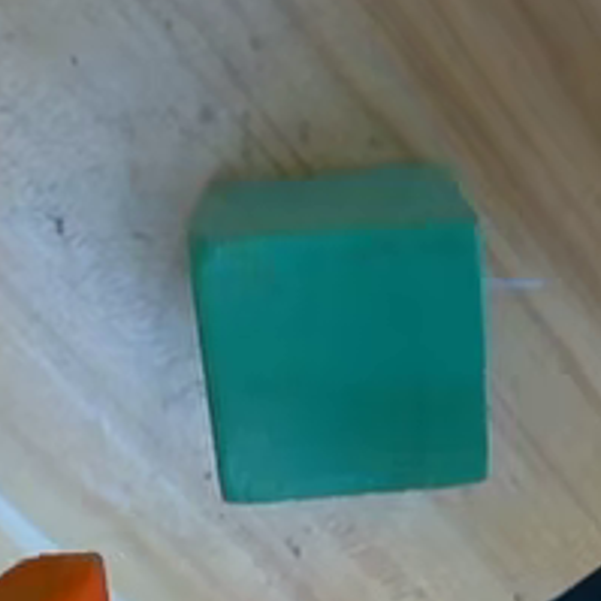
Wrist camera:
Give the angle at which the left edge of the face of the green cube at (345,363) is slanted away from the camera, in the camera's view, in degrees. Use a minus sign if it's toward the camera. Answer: -2
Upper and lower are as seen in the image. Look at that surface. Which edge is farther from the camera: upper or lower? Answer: the lower edge
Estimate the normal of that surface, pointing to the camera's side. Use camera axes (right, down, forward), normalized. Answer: (0.00, 0.27, -0.96)
